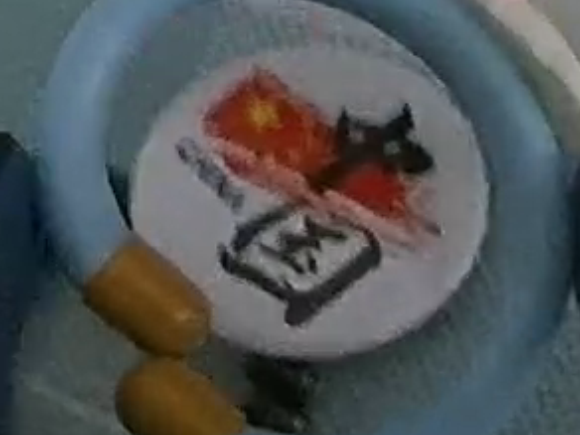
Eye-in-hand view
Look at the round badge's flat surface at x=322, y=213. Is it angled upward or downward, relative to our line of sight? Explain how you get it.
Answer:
Normal (right, down, forward): [-0.16, -0.23, -0.96]
Result: upward
